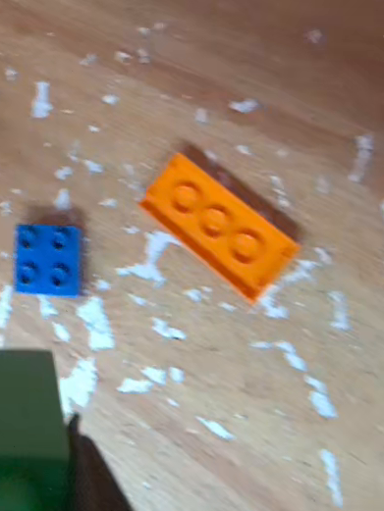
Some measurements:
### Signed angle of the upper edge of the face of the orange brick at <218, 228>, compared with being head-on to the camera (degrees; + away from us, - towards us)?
6

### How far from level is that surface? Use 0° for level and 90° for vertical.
0 degrees

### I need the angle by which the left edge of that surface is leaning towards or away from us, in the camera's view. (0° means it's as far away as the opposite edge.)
away from us by 2 degrees

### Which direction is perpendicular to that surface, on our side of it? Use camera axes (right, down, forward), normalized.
x=-0.07, y=-0.07, z=-0.99

